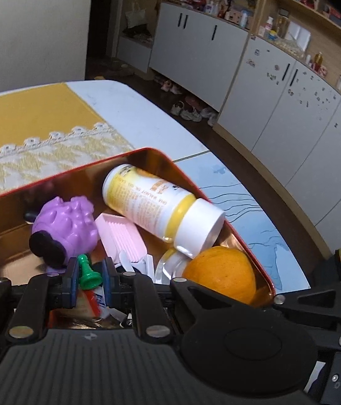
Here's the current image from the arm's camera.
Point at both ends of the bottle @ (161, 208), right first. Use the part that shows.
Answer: (215, 241) and (106, 177)
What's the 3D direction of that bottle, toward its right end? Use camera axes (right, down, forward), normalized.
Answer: x=0.81, y=0.44, z=-0.38
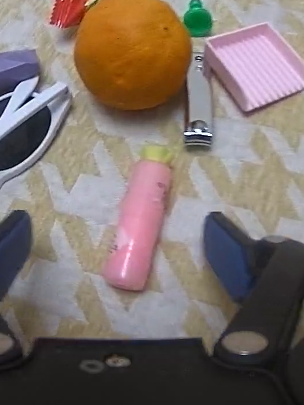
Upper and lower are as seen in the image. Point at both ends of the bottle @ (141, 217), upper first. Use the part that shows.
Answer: (158, 144) and (123, 289)
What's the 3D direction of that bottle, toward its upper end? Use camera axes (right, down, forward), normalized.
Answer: x=0.20, y=-0.92, z=0.34
